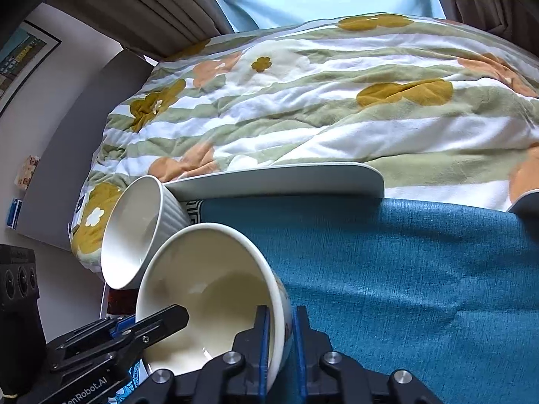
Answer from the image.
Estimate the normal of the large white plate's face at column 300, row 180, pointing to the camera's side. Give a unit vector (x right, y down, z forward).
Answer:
x=-0.28, y=0.81, z=-0.52
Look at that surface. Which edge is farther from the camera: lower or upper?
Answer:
Lower
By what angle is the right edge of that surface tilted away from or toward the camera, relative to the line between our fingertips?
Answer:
Toward by 15°
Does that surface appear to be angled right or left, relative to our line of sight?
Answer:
Left
